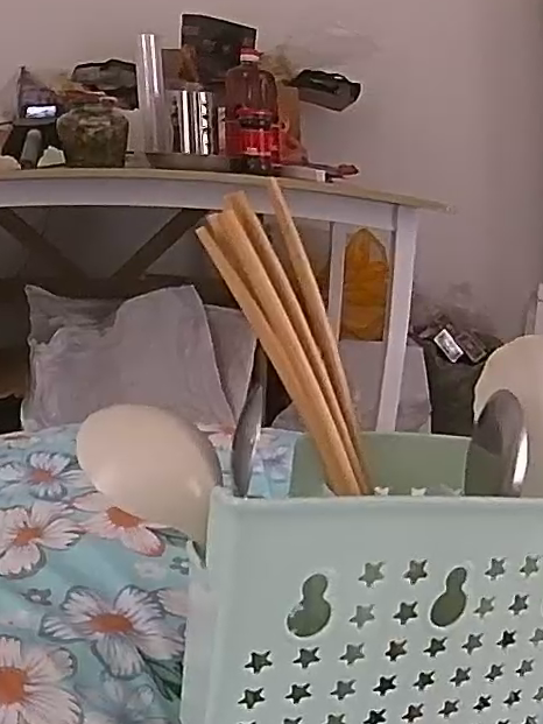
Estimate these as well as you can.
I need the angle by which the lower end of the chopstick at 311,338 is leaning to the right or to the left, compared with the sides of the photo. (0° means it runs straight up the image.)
right by 25°
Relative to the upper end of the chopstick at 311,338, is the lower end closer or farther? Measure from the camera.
farther
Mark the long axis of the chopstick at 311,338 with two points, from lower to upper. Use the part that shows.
375,490 and 233,192
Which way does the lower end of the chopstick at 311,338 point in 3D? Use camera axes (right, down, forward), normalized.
x=0.42, y=0.89, z=0.20
